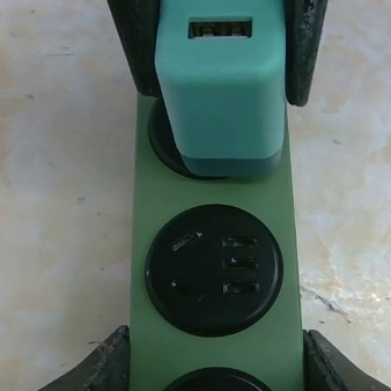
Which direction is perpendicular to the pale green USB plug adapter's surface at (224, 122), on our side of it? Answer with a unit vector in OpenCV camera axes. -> (-0.06, 0.90, -0.44)
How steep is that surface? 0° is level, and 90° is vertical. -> 89°
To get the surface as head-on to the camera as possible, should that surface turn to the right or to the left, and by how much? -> Turn it right by 4°
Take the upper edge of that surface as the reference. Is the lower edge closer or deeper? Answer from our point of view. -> Deeper
